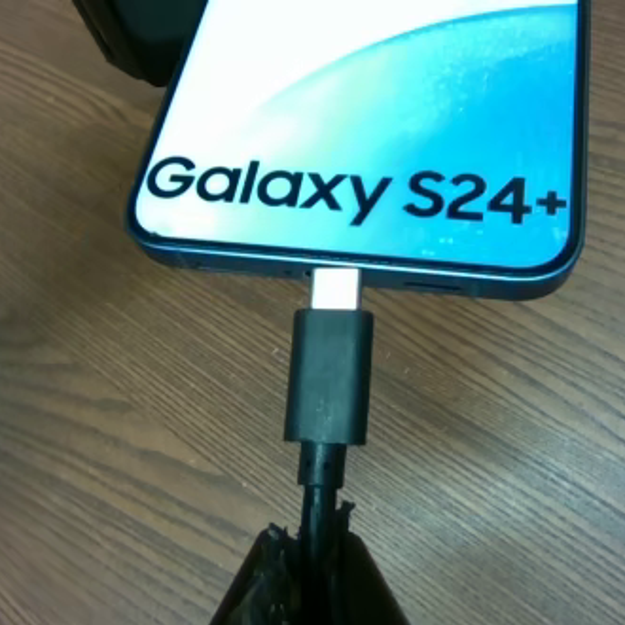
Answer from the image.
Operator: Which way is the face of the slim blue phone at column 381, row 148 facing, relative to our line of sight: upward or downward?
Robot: up
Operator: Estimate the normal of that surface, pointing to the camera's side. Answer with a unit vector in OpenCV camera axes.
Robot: (-0.13, -0.38, -0.92)
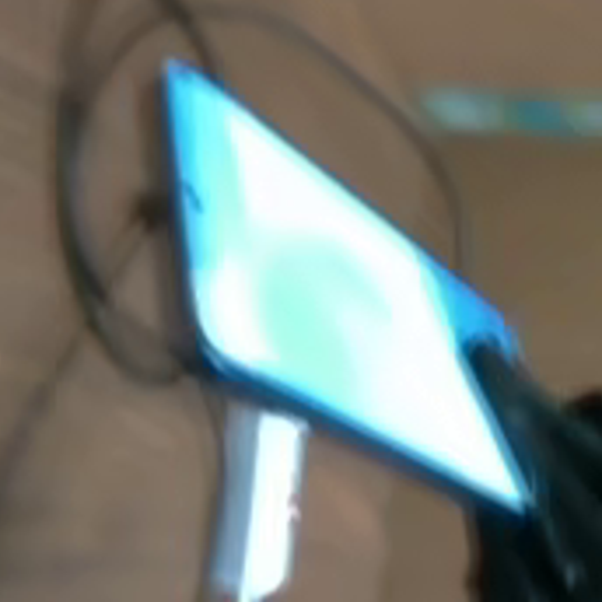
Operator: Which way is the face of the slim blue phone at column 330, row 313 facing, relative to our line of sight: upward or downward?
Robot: up
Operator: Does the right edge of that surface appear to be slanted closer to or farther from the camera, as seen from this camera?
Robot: farther
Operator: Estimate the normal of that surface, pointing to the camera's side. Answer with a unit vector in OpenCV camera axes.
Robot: (0.80, -0.42, -0.42)
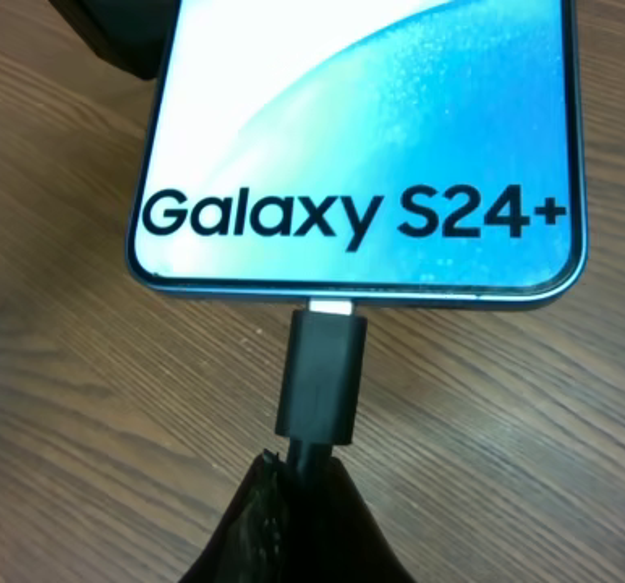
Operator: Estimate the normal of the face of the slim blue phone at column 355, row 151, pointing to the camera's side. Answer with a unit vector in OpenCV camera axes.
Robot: (-0.18, -0.22, -0.96)
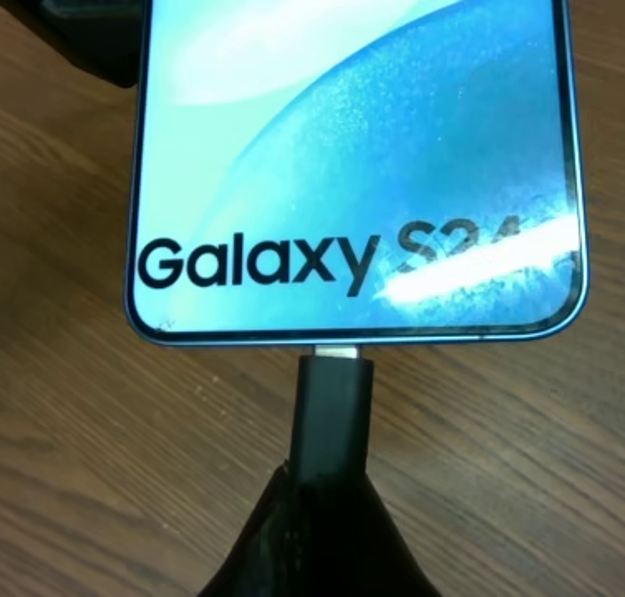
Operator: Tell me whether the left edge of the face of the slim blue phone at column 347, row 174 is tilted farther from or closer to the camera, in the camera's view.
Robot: farther
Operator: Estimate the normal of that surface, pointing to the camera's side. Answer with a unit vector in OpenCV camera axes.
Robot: (-0.21, -0.11, -0.97)
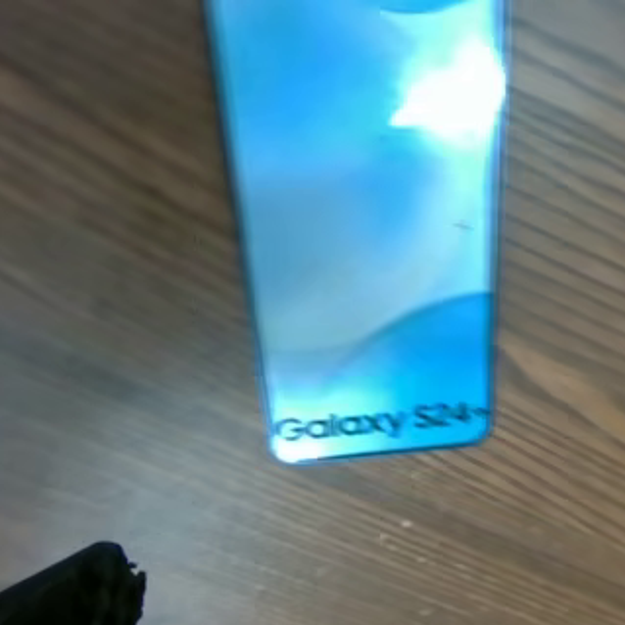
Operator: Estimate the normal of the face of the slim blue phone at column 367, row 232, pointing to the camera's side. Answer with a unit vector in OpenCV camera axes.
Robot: (-0.03, 0.36, -0.93)
